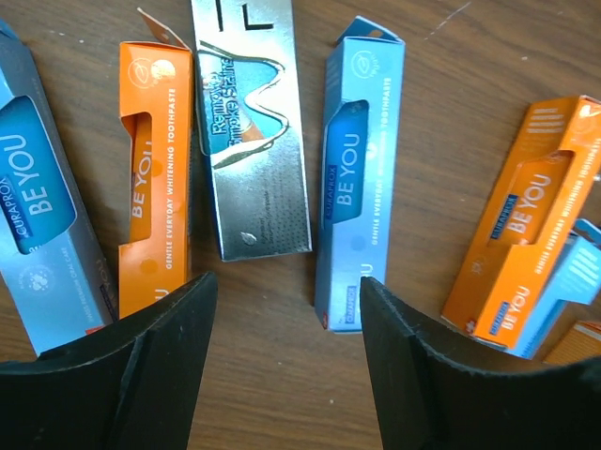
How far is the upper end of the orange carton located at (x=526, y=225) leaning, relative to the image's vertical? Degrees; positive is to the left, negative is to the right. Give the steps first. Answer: Ends: upper (x=578, y=96); lower (x=479, y=339)
Result: -22
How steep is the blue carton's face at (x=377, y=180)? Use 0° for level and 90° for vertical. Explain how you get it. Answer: Normal (right, down, forward): (0.12, 0.16, -0.98)
Up: (0.16, 0.15, -0.97)
Result: 3 deg.
